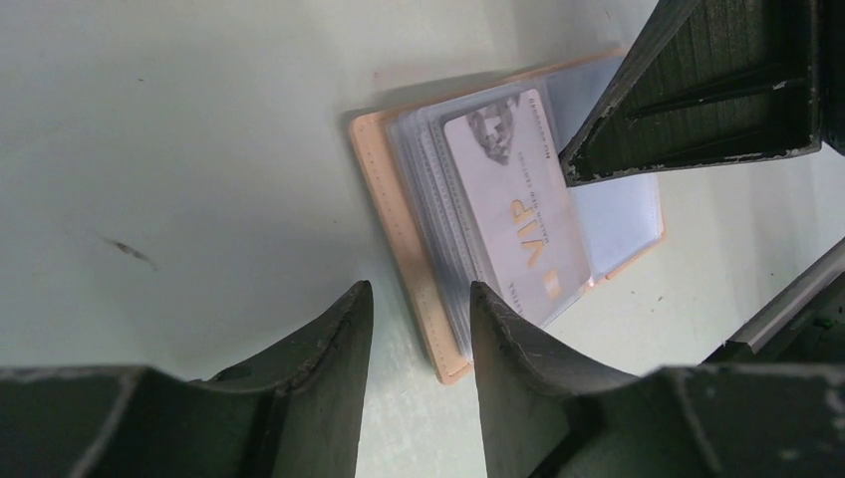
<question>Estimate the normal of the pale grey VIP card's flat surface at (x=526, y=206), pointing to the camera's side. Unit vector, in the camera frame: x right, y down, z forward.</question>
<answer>x=0.56, y=-0.01, z=-0.83</answer>
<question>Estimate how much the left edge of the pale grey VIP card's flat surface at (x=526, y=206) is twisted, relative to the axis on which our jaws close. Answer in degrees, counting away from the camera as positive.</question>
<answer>-34</answer>
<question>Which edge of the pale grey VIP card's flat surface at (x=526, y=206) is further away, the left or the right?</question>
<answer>the right edge</answer>
